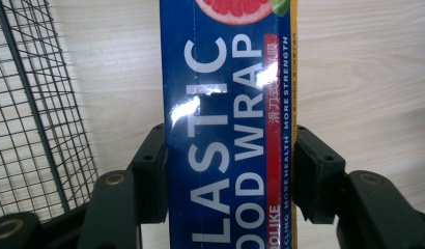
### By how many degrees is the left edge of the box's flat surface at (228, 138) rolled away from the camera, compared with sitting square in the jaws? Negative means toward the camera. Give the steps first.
Normal (right, down, forward): [-0.04, 0.07, -1.00]
Line between the fingertips: [1.00, 0.00, 0.03]
Result: 4

